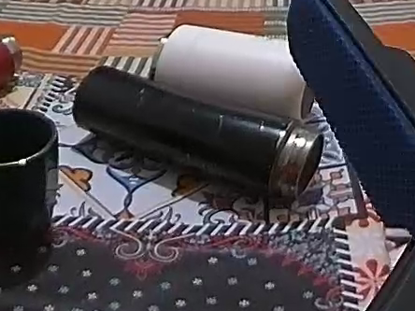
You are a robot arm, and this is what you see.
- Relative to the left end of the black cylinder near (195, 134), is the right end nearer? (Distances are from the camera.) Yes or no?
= yes
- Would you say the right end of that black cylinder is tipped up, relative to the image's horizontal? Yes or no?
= no
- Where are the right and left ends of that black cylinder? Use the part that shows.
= (315, 171) and (77, 90)
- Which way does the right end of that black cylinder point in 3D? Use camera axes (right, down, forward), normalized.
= (0.86, 0.34, -0.38)
